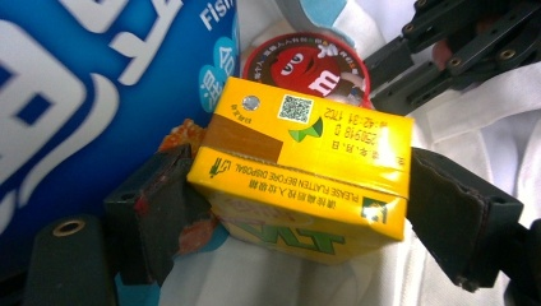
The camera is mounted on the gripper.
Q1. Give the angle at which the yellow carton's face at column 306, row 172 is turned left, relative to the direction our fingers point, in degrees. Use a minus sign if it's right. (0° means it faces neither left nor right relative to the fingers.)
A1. 1

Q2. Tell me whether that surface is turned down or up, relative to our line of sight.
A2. up

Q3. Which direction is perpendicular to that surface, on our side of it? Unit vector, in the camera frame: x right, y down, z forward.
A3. x=-0.01, y=-0.39, z=-0.92

